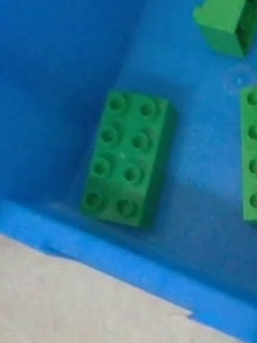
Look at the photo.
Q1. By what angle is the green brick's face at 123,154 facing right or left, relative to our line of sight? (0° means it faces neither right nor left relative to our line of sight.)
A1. Left by 19°

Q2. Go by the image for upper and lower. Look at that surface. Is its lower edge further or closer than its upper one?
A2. Closer

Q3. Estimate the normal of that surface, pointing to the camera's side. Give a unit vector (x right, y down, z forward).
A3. [-0.31, -0.21, -0.93]

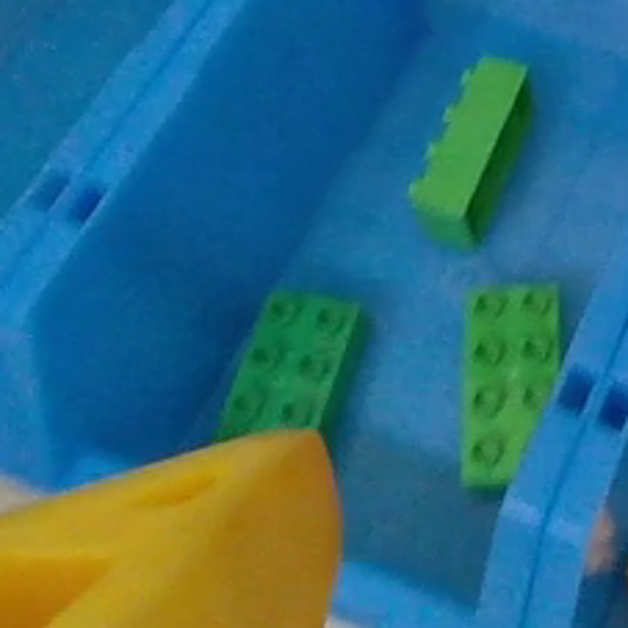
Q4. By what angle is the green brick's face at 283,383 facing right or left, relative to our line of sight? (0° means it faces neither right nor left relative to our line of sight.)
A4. Left by 14°

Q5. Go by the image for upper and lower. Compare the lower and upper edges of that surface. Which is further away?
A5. The upper edge

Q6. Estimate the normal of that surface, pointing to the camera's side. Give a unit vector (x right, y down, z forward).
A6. [-0.21, -0.31, -0.93]

